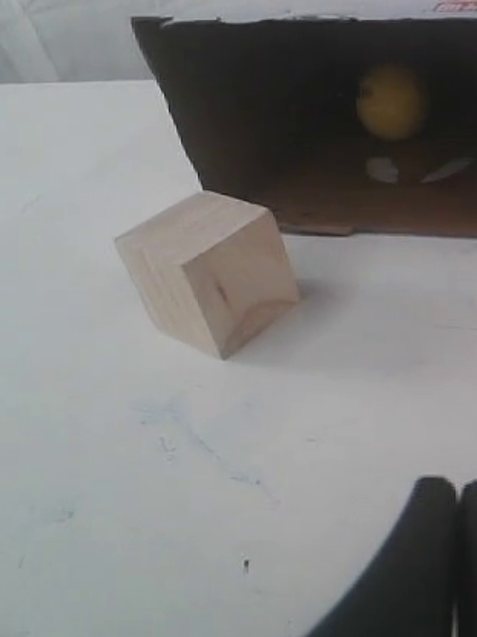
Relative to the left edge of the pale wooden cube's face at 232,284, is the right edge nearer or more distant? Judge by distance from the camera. More distant.
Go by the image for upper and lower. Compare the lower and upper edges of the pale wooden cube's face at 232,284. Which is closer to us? Upper.
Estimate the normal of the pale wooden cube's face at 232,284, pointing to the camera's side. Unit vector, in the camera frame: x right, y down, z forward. (0.62, 0.27, -0.74)
